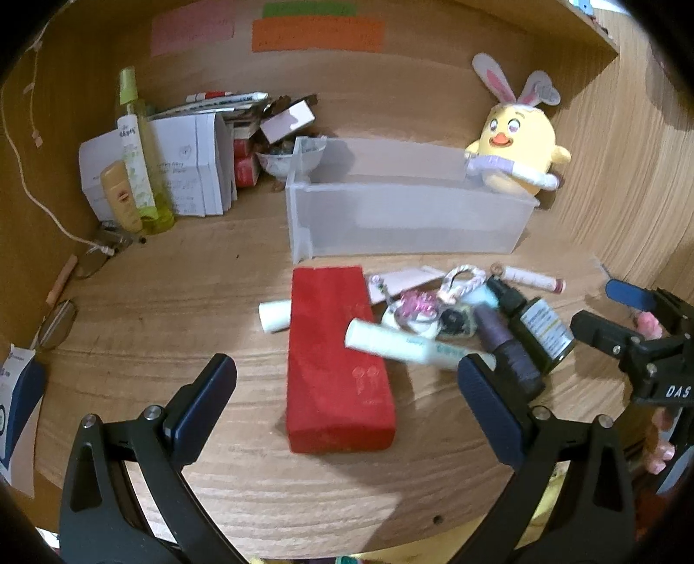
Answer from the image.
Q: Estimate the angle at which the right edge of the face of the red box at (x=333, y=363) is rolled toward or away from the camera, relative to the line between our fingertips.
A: 4° away
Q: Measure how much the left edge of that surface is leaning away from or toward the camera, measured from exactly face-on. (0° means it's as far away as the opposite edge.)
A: 3° toward
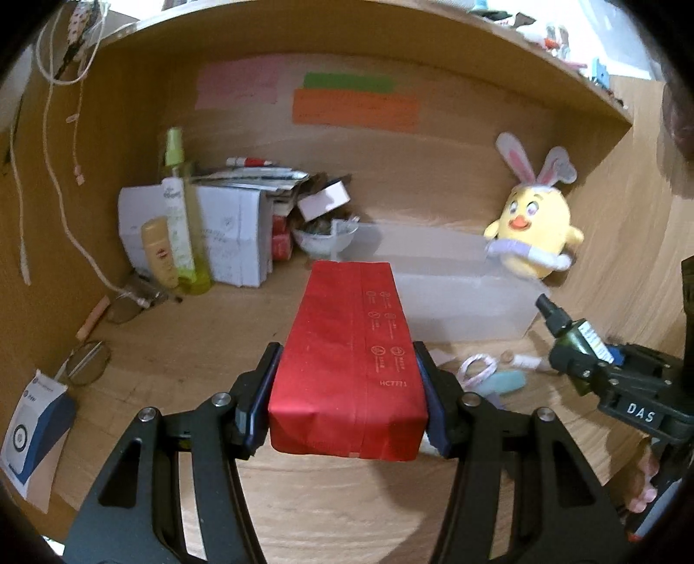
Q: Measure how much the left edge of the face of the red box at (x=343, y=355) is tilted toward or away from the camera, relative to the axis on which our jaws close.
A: 2° toward
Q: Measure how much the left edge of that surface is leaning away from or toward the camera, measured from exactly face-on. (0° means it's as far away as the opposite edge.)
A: 4° toward
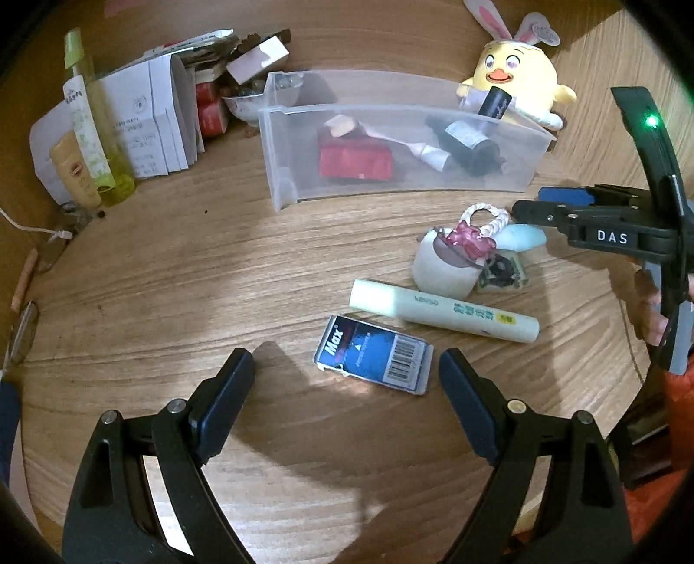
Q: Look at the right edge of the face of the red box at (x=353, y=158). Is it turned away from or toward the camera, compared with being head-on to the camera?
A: away
